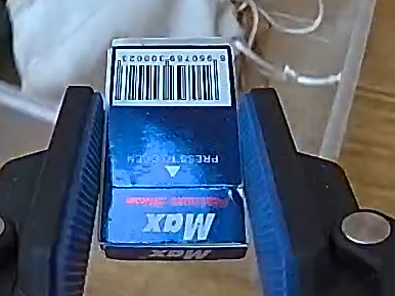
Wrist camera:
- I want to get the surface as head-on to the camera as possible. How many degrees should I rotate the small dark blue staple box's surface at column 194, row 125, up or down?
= Turn it 34° down.
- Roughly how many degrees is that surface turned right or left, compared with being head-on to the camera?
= 1° right.
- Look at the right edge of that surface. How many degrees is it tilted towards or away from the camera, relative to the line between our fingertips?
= 2° towards the camera.
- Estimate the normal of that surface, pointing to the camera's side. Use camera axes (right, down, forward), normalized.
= [0.01, -0.53, -0.85]
